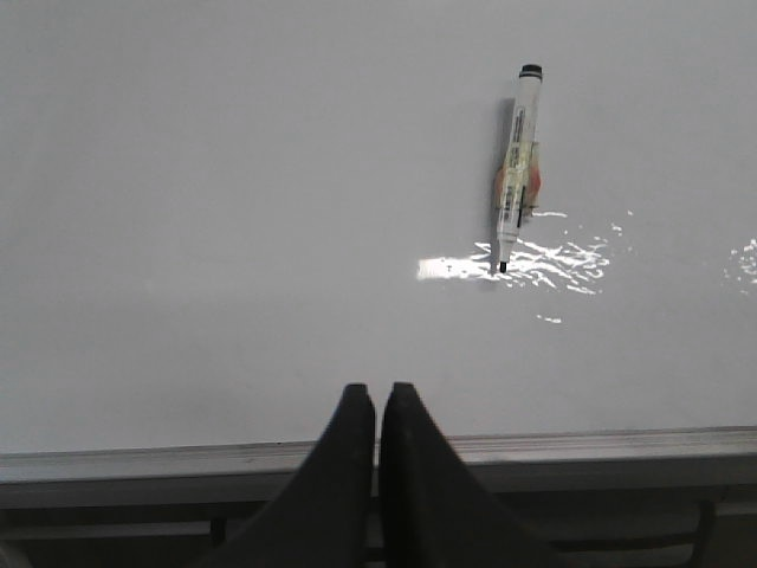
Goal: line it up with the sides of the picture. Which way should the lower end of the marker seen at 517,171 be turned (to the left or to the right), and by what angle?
turn it right by 8°
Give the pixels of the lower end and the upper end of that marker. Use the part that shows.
503,271 and 533,64
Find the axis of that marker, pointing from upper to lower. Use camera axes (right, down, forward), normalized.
x=-0.14, y=0.99, z=0.02
